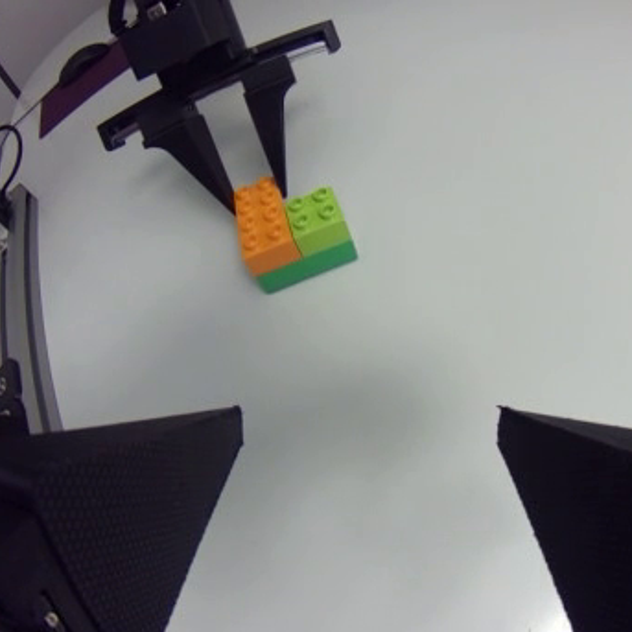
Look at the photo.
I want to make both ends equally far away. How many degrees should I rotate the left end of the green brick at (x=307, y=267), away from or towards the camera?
turn it towards the camera by 7°
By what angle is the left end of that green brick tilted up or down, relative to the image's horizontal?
down by 23°
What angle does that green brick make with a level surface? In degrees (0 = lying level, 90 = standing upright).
2°
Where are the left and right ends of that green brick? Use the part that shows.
(x=260, y=287) and (x=354, y=248)
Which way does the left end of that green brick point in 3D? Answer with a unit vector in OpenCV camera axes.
(-0.92, 0.37, 0.15)
